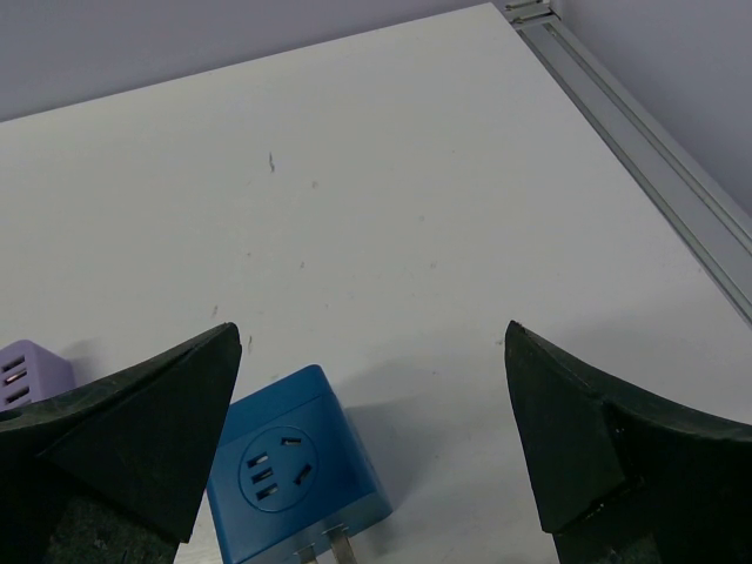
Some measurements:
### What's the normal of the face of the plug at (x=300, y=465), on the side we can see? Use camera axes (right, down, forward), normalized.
(-0.14, -0.55, -0.82)

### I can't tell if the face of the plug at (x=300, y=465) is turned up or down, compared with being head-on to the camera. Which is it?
up

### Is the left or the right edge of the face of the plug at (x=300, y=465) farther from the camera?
the left edge

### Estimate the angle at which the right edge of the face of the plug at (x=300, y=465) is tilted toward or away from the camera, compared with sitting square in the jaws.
7 degrees toward the camera

